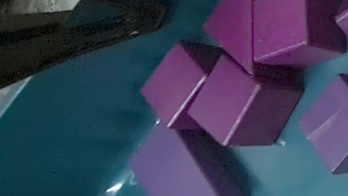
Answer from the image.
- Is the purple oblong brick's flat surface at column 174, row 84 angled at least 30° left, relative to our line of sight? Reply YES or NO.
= YES
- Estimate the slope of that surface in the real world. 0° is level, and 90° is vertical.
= 4°
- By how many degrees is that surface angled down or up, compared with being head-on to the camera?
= 7° up
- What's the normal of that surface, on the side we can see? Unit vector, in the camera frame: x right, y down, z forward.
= [-0.78, -0.05, -0.62]
